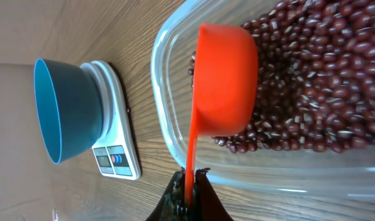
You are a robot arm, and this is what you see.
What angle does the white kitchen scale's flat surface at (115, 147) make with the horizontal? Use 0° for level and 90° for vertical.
5 deg.
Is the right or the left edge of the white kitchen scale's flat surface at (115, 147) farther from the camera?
Left.
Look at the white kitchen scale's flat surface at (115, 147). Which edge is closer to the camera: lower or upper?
Upper.
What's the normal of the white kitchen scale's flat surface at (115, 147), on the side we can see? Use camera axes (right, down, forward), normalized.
[-0.69, 0.21, -0.70]
